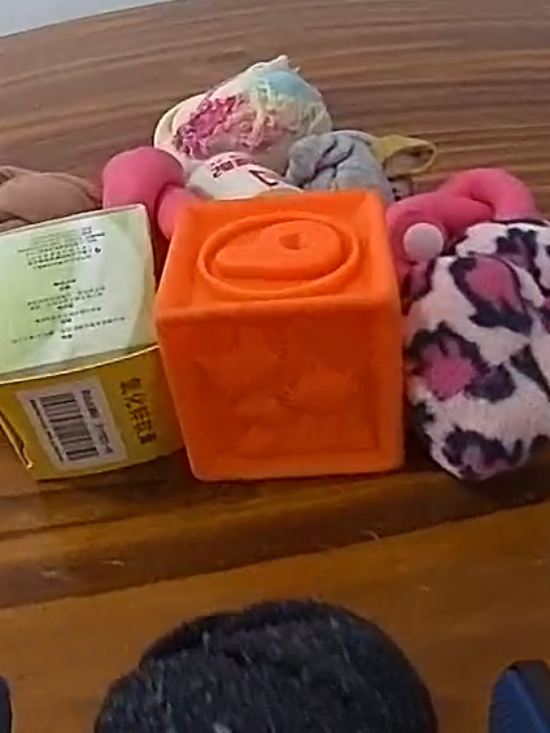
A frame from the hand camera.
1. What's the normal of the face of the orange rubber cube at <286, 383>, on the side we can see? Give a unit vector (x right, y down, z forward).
(-0.04, 0.60, -0.80)
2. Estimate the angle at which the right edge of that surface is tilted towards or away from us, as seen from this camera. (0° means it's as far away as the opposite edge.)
towards by 2°
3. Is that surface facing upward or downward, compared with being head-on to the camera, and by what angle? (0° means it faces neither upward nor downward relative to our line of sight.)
down by 38°
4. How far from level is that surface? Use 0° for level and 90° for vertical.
88°
